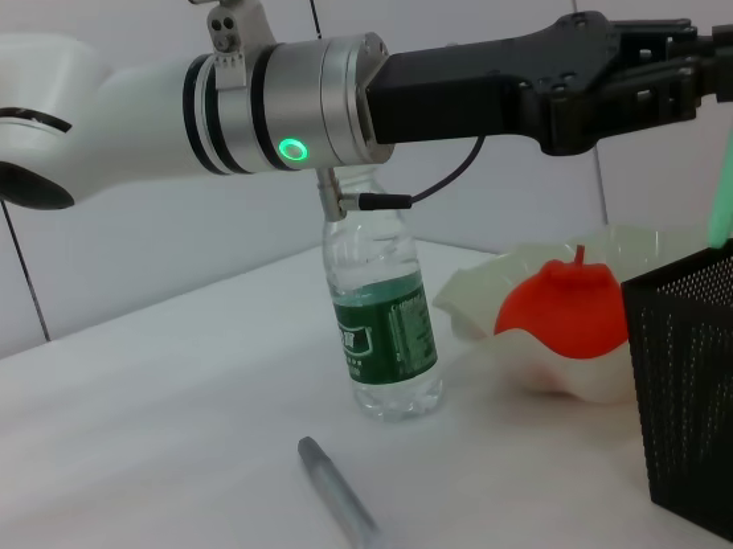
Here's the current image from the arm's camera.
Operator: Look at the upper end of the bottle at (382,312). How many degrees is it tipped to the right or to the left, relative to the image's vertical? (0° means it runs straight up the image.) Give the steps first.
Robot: Ends: upper (362,209); lower (402,419)
Result: left by 11°
